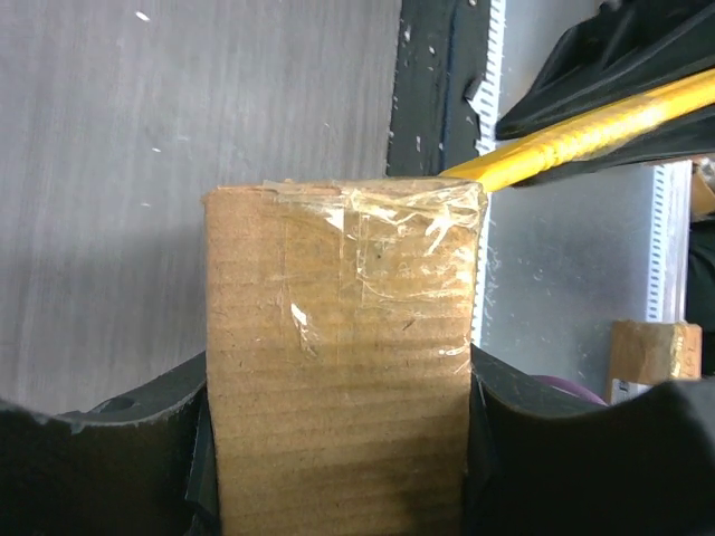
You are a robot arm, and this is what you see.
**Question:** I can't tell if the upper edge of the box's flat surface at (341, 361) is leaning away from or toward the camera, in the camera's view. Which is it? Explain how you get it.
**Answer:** Normal (right, down, forward): [0.14, 0.07, -0.99]
Result: Toward

